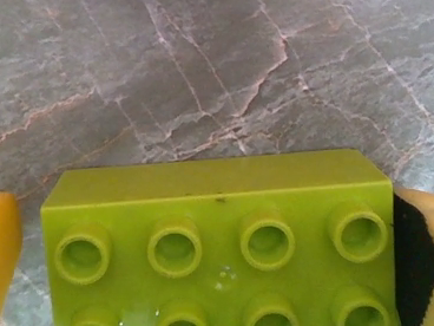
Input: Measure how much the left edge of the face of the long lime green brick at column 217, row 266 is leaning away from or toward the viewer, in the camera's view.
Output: 4° toward
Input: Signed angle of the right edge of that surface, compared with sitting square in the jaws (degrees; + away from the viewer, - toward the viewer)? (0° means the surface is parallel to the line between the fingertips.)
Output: 2
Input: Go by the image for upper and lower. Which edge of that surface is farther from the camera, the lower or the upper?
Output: lower
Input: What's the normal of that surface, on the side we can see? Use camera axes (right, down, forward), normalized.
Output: (0.07, 0.26, -0.96)
